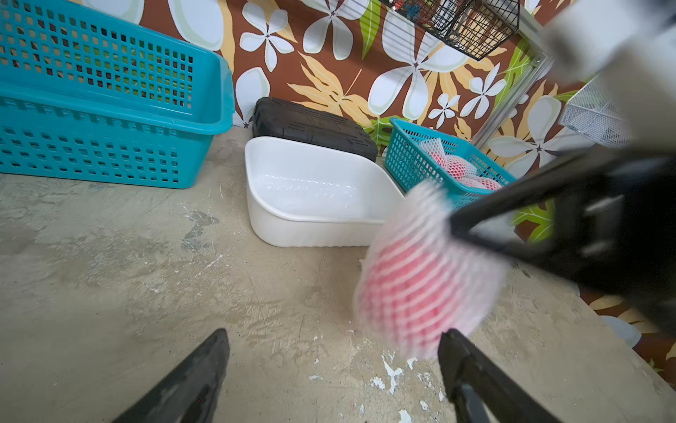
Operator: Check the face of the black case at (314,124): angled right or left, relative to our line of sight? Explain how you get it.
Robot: Normal (right, down, forward): (0.38, -0.72, -0.58)
Result: right
